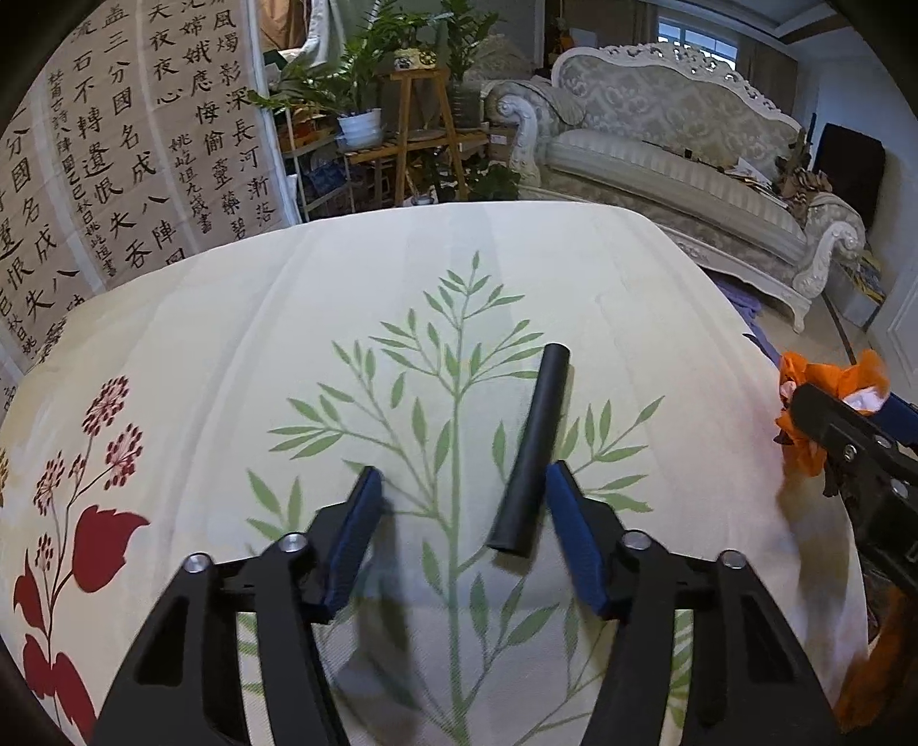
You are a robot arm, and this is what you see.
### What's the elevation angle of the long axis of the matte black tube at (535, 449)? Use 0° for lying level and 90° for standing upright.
1°

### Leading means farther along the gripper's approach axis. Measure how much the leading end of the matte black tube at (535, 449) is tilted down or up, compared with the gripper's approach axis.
Up by 38°

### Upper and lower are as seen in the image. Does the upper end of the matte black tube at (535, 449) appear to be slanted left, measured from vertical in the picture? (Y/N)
N

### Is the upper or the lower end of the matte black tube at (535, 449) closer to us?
Lower

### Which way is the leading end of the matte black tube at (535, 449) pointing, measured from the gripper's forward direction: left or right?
Right

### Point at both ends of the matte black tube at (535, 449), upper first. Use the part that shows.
(559, 344) and (506, 553)

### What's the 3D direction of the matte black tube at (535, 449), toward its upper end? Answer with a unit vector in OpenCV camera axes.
x=0.32, y=-0.74, z=0.59

